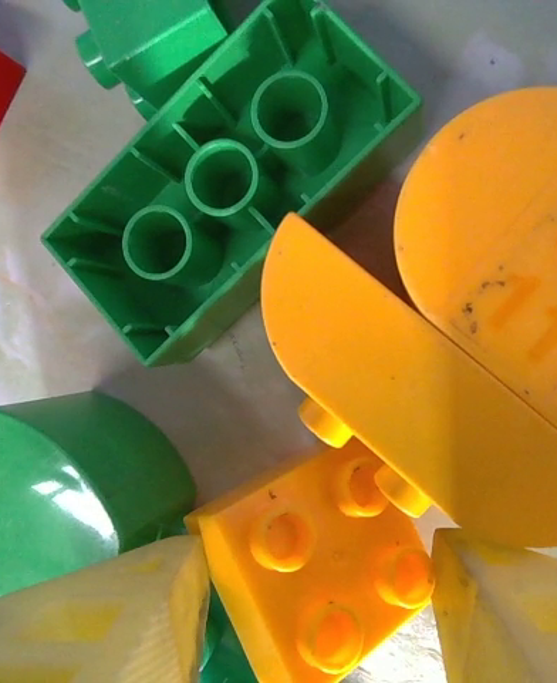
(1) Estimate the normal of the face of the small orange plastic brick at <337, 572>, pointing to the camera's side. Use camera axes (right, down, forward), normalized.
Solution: (0.29, -0.32, -0.90)
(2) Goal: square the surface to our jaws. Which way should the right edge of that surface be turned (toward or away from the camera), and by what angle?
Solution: turn it toward the camera by 21°
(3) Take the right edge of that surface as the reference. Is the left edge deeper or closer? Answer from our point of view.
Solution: closer
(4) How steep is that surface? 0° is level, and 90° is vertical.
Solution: 37°
